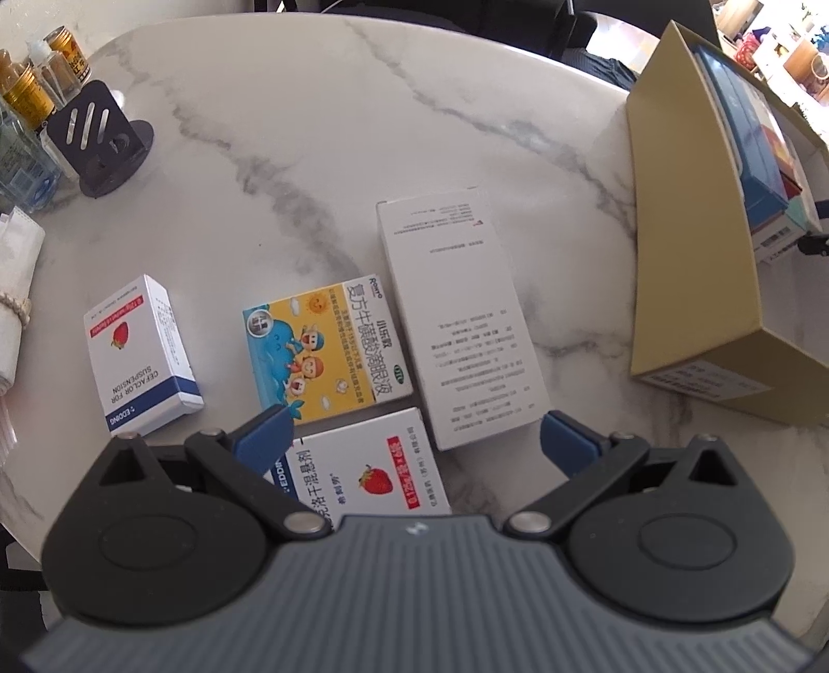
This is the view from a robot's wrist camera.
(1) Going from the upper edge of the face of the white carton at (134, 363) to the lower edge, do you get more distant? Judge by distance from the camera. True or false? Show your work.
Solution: Normal (right, down, forward): x=0.08, y=-0.23, z=-0.97
Result: false
